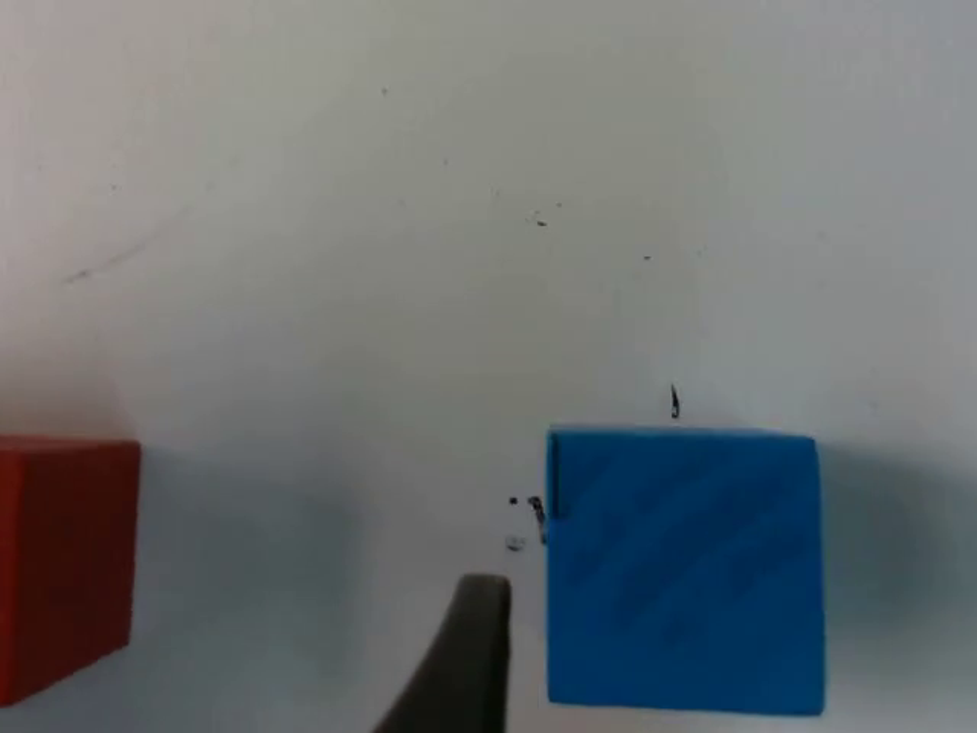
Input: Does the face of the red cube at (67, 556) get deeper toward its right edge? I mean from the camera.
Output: Yes.
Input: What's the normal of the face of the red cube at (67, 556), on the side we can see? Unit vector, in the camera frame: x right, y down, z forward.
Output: [1.00, 0.01, -0.10]
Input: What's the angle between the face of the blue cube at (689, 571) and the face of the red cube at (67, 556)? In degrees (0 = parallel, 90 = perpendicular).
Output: 90 degrees.
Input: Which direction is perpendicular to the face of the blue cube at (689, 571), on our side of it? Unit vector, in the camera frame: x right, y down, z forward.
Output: [-0.09, -0.10, -0.99]
